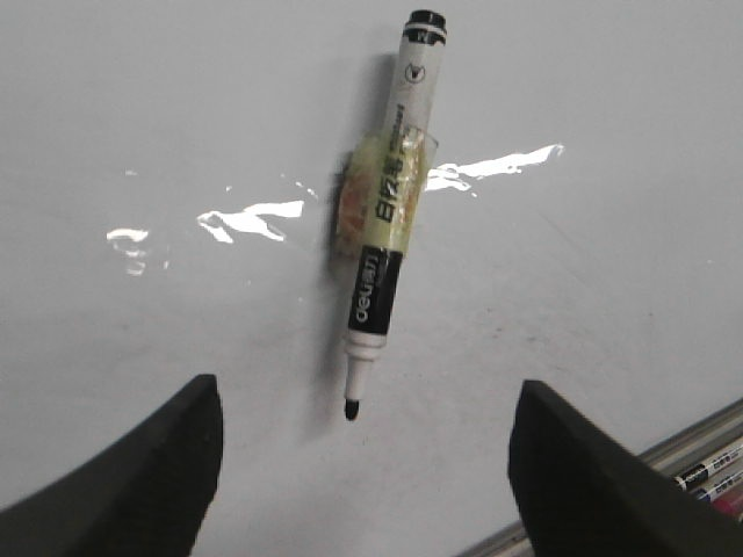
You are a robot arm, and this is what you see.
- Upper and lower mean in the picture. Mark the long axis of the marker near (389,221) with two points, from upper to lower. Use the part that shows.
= (430,11) and (350,419)
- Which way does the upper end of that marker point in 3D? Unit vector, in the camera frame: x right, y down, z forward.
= (0.19, -0.98, 0.00)
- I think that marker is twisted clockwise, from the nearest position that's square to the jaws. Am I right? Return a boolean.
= true
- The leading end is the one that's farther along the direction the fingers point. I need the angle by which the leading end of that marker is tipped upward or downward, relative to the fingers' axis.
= 68° upward
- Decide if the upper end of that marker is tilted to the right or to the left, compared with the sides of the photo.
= to the right
